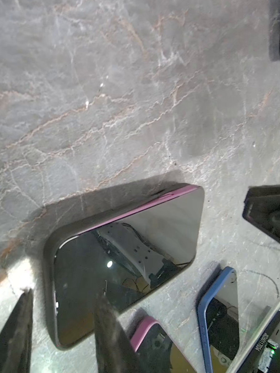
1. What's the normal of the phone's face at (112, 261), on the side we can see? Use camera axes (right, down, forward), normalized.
(0.78, 0.16, -0.61)
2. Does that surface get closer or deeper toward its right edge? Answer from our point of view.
Deeper
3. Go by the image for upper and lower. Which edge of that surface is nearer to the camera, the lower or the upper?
The upper edge
